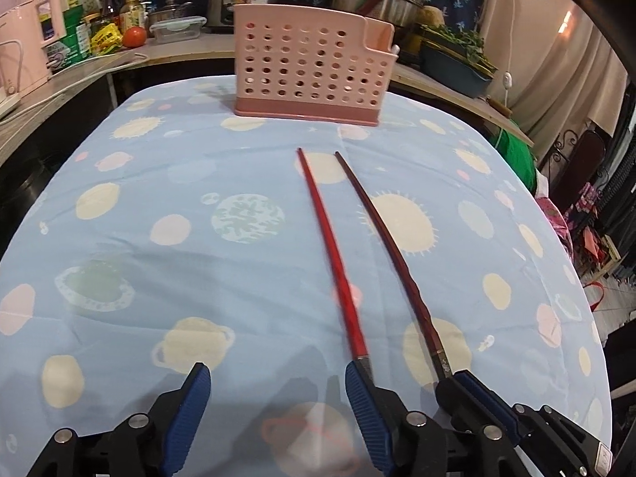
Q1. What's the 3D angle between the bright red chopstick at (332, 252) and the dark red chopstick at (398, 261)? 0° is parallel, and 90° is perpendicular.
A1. 5°

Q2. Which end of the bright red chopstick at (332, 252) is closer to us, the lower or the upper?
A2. Lower

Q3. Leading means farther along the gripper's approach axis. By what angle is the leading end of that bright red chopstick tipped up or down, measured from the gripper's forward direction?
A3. 45° up

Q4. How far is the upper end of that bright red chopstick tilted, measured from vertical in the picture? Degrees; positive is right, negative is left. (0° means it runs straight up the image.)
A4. -16

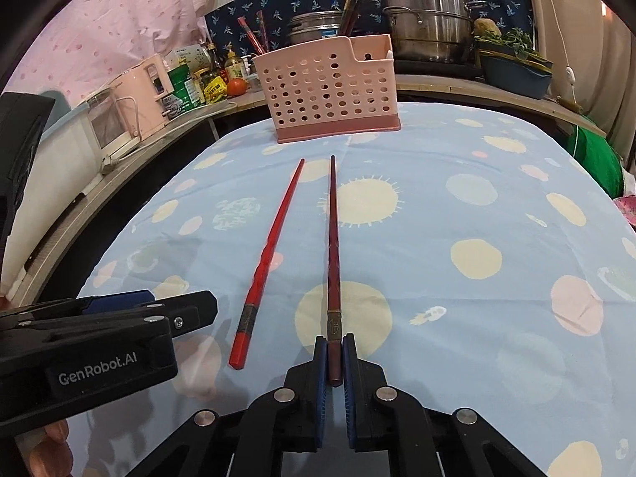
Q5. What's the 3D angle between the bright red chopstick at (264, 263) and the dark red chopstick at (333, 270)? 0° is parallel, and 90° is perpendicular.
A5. 5°

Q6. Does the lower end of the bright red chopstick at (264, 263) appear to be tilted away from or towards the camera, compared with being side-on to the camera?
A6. Towards

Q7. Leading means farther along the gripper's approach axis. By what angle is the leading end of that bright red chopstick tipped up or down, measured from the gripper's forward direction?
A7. 36° up

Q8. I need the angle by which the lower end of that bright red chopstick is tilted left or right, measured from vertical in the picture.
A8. 18° left

